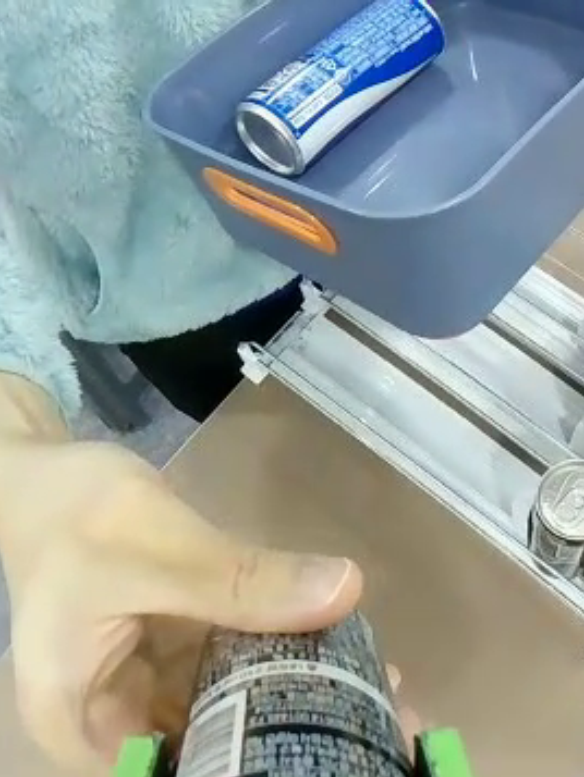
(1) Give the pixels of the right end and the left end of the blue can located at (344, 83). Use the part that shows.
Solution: (440, 19) and (250, 151)
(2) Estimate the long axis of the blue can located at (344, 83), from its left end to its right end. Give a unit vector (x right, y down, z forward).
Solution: (0.72, -0.66, 0.21)
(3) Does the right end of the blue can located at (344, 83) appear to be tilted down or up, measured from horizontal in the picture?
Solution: Up
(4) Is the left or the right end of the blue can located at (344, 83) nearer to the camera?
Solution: Left
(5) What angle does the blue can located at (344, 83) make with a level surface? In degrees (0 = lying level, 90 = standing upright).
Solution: 4 deg
